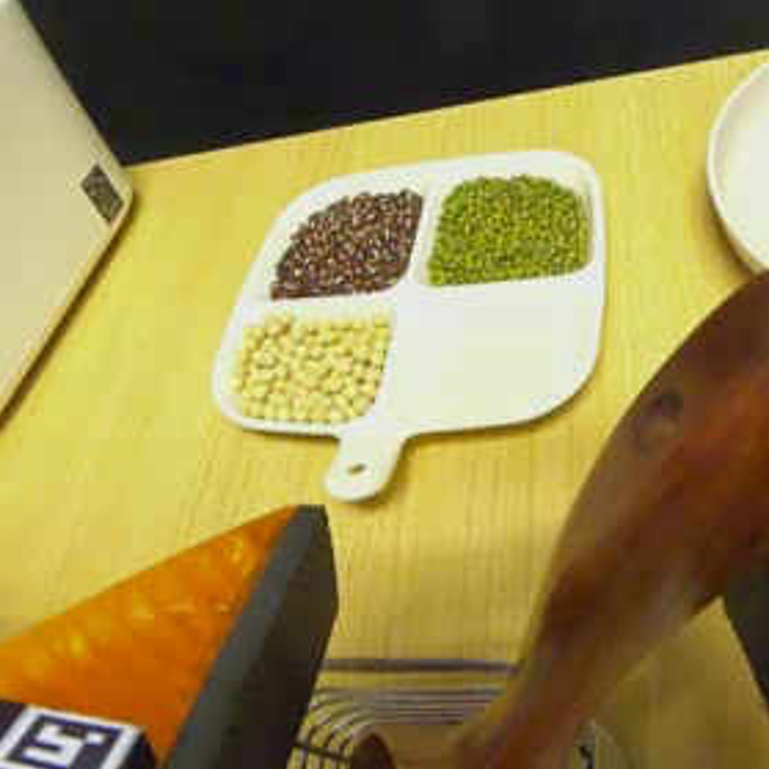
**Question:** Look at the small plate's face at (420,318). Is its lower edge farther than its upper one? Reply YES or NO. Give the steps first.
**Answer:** Normal (right, down, forward): [-0.37, -0.57, -0.74]
Result: NO

